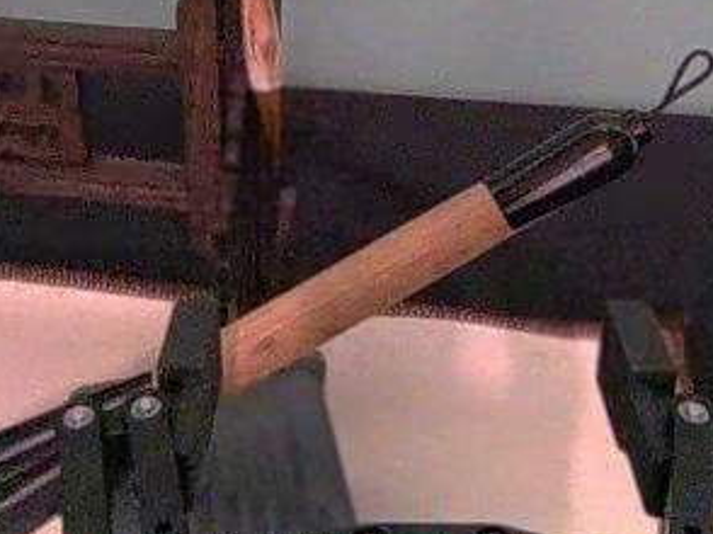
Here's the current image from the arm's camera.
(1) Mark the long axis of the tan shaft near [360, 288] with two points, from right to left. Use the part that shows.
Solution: [499, 211] and [214, 369]
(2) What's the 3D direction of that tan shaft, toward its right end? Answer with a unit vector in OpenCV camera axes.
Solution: [0.88, -0.47, -0.10]
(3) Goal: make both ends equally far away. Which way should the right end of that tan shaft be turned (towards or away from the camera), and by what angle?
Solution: Turn it 6° away from the camera.
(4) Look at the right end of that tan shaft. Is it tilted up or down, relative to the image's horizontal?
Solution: Up.
